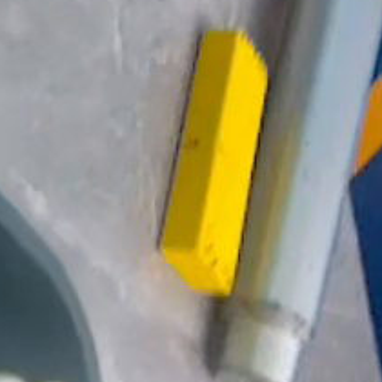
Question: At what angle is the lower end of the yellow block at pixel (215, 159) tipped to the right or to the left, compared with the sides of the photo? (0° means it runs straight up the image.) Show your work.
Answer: Ends: lower (193, 289); upper (237, 30)
Result: 10 deg to the left.

